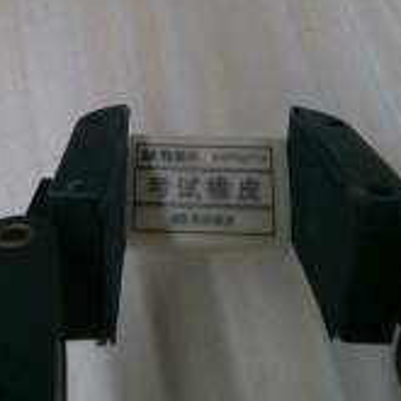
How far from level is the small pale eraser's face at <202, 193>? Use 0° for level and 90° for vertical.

10 degrees

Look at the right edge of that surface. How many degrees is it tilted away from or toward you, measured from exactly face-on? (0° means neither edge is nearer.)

away from me by 2 degrees

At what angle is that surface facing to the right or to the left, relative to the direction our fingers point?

to the left by 4 degrees

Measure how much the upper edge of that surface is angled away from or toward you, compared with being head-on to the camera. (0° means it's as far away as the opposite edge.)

away from me by 4 degrees

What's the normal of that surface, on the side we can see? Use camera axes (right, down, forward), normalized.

(0.03, -0.05, -1.00)

